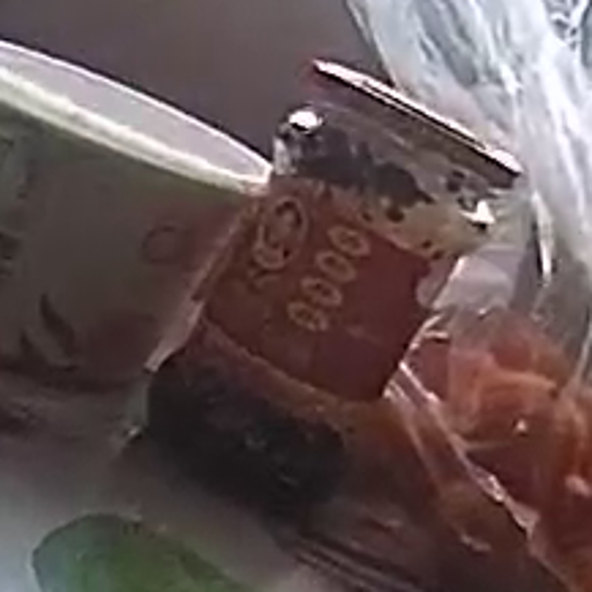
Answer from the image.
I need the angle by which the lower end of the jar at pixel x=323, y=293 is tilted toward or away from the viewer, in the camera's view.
Away from the viewer by 10 degrees
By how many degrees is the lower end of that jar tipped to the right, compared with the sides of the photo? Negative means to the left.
-27
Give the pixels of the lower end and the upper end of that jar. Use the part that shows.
x=223, y=485 and x=421, y=103
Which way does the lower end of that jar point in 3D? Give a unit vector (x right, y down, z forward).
[-0.45, 0.88, 0.19]
